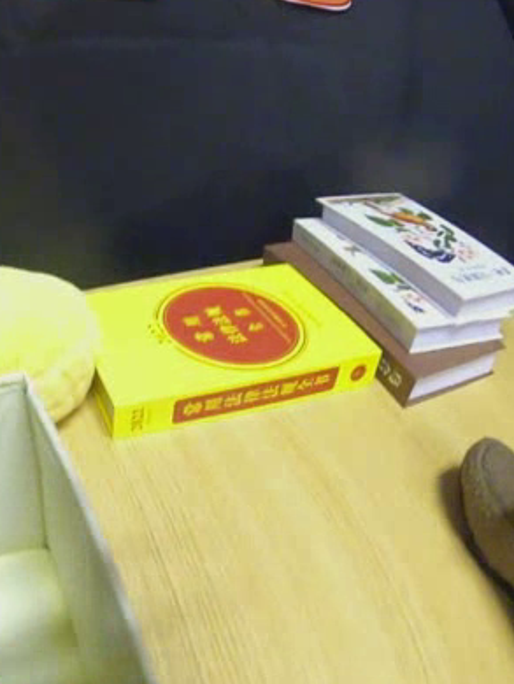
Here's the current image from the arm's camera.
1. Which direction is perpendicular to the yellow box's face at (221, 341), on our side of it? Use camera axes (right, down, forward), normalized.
x=0.17, y=-0.79, z=-0.59
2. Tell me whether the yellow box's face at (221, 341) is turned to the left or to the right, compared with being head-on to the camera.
to the right
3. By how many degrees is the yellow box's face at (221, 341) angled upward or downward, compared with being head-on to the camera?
upward by 53°
